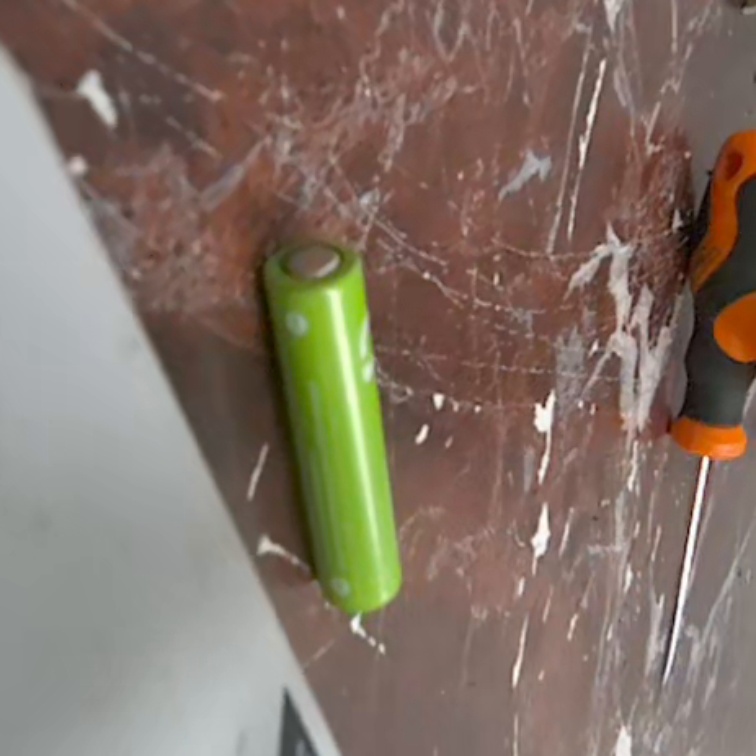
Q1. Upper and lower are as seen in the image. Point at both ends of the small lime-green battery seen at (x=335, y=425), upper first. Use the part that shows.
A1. (x=307, y=241) and (x=364, y=613)

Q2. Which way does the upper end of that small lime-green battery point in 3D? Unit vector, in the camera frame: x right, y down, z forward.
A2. [-0.11, -0.84, -0.54]

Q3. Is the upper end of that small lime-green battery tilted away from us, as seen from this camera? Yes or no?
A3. no

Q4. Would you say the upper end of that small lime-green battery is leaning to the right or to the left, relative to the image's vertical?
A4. left

